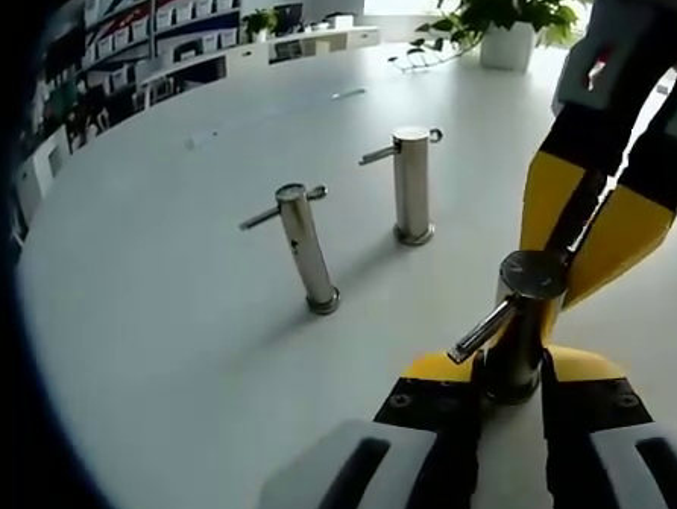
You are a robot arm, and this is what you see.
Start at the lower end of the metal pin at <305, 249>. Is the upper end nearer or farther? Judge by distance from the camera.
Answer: Nearer.
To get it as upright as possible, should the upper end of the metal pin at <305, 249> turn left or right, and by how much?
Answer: 0°.
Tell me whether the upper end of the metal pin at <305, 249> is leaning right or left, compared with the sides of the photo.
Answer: Left.
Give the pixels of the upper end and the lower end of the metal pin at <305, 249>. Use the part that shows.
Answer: <287, 184> and <329, 313>
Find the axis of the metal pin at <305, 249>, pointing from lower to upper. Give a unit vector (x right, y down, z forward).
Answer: [-0.19, -0.74, -0.64]
